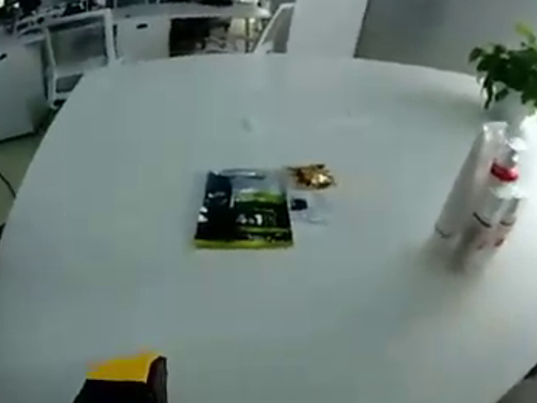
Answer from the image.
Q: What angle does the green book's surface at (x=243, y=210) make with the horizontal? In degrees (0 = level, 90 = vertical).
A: 1°
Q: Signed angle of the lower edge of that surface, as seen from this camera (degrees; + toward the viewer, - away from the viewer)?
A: 49
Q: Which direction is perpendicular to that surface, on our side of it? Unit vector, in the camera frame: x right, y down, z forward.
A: (0.05, -0.77, -0.63)
